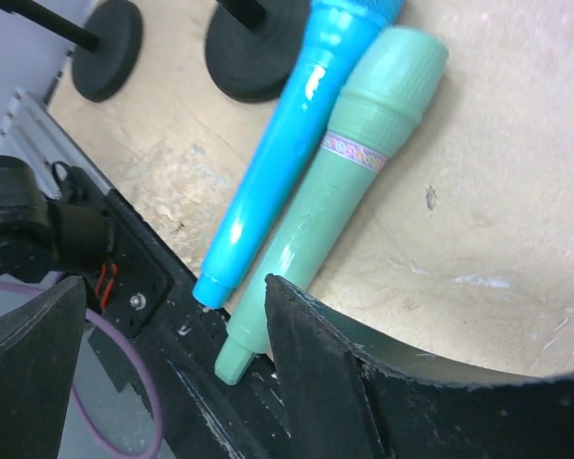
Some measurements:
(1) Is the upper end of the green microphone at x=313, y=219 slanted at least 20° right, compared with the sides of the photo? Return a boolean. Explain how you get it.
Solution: Ends: upper x=426, y=33; lower x=216, y=376
Result: True
